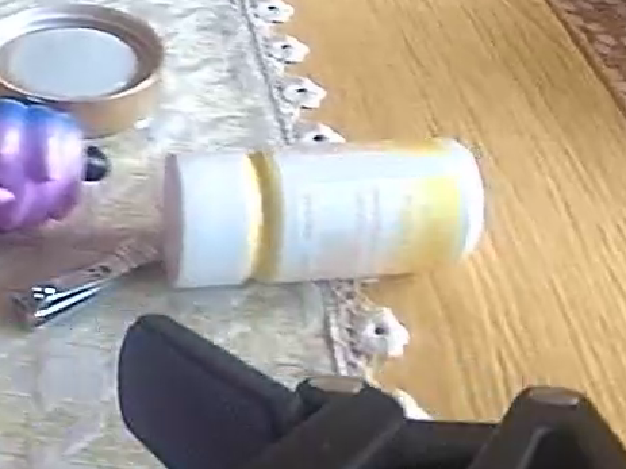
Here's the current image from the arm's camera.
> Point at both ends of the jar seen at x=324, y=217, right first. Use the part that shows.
x=483, y=214 and x=162, y=217
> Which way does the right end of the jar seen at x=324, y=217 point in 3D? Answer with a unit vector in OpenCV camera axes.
[0.96, 0.01, 0.28]
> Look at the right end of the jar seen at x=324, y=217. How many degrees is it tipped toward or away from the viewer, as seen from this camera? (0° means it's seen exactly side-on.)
18 degrees away from the viewer
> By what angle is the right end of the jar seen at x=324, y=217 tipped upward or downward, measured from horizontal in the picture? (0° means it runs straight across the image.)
0 degrees
